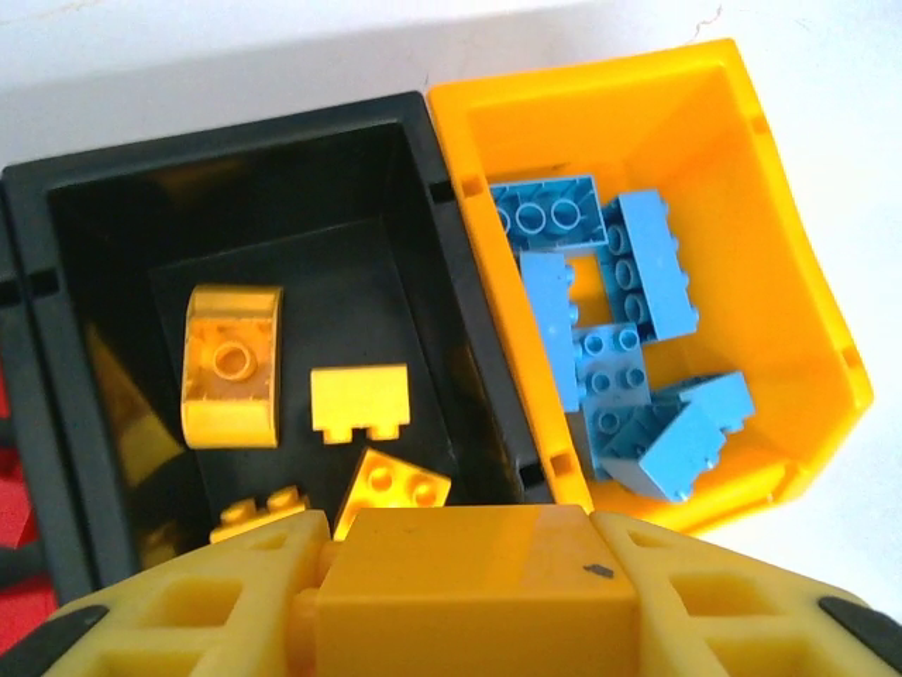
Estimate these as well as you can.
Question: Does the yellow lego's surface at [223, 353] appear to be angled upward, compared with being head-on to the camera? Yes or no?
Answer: Yes

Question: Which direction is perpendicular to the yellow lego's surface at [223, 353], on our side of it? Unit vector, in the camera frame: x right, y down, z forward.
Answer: [0.14, -0.22, -0.97]

